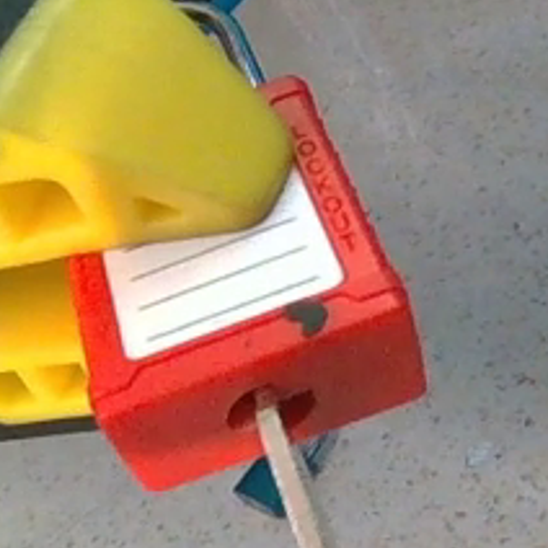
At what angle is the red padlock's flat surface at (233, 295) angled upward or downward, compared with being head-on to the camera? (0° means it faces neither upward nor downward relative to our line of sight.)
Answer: 37° upward.
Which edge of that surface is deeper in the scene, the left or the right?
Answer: The left edge.
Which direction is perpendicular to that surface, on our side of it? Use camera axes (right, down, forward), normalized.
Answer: (-0.23, -0.59, -0.77)
